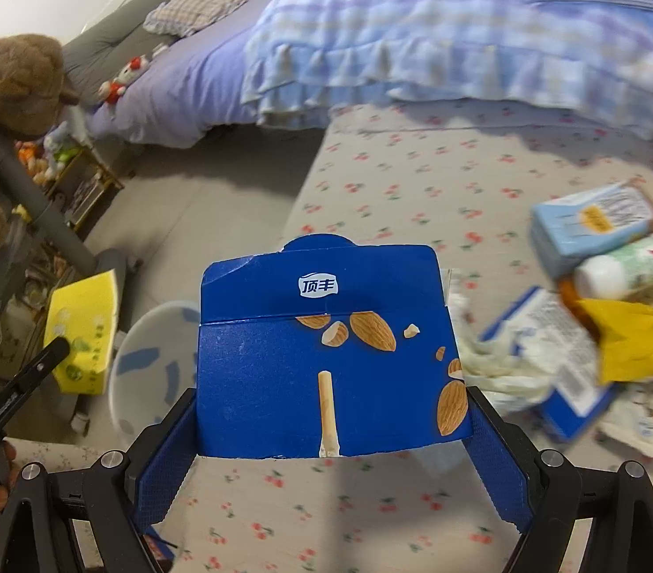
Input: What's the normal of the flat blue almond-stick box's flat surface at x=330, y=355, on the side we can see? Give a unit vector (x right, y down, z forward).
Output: (-0.02, -0.38, -0.92)
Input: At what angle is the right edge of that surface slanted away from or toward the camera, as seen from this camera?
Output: 0°
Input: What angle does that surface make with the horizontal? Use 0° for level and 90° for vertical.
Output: 19°
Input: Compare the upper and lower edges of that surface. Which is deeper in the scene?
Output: Upper
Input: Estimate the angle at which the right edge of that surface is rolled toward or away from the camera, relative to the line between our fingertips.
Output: 0°
